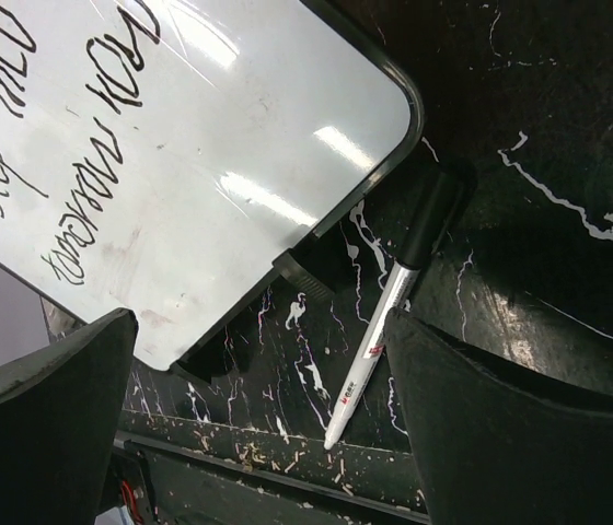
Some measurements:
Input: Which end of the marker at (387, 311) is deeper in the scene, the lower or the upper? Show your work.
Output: Ends: upper (450, 172); lower (324, 448)
Axis, lower to upper (right, down, forward): [0.27, -0.85, -0.46]
Result: Lower.
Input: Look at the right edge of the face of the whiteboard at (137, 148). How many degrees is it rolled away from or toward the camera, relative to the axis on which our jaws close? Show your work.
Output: Normal (right, down, forward): [-0.30, 0.64, -0.71]
Line between the fingertips: [1.00, -0.01, 0.09]
Result: Toward by 22 deg.
